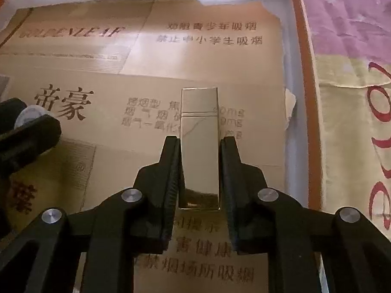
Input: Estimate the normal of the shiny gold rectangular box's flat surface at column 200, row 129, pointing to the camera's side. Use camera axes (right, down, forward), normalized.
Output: [-0.06, -0.42, -0.91]
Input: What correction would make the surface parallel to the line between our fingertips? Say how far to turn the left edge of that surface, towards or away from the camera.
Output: turn it 2 degrees towards the camera
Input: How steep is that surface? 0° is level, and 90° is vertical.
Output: 3 degrees
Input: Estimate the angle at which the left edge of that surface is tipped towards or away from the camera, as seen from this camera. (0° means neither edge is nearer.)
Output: 3 degrees away from the camera
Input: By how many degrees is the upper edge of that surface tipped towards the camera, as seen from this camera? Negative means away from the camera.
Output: -28
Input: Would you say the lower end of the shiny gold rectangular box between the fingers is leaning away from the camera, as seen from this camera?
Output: no
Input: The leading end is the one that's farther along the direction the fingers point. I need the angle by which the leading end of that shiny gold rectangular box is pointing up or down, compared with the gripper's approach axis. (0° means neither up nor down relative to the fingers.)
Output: 38 degrees up
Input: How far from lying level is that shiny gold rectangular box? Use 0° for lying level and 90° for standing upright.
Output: 0 degrees
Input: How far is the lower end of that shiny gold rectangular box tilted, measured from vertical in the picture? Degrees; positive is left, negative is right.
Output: -2
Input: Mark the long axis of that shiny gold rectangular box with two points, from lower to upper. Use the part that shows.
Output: column 202, row 209 and column 197, row 87
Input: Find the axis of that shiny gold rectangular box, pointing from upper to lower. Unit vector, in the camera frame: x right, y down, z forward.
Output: [0.03, 0.93, -0.37]
